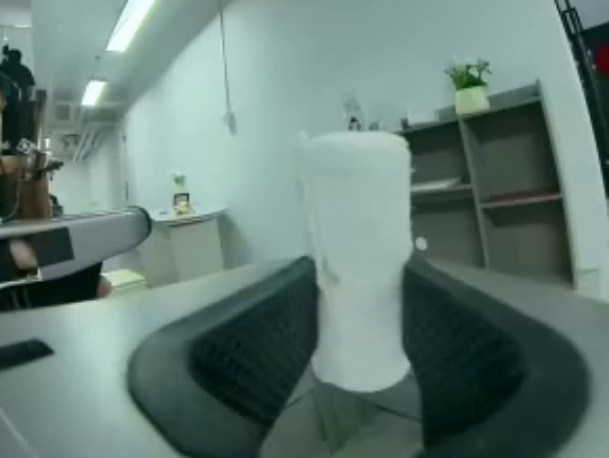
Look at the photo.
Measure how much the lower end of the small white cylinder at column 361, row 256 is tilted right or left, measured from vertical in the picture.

right by 1 deg

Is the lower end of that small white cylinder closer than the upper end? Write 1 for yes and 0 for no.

0

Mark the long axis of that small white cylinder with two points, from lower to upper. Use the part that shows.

column 362, row 391 and column 359, row 133

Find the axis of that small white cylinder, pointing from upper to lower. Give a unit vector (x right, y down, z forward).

x=0.03, y=0.96, z=0.28

